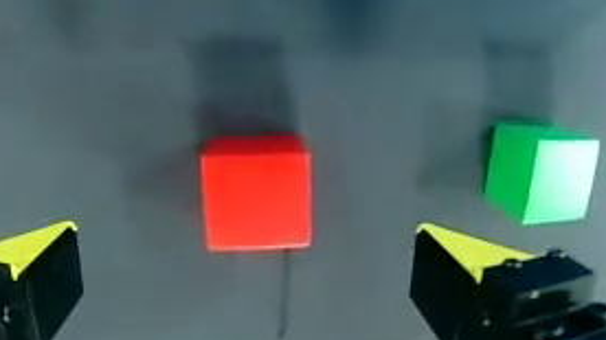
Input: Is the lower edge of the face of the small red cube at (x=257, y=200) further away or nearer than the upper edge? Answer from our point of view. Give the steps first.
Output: Normal (right, down, forward): x=0.12, y=0.25, z=-0.96
Result: Further away.
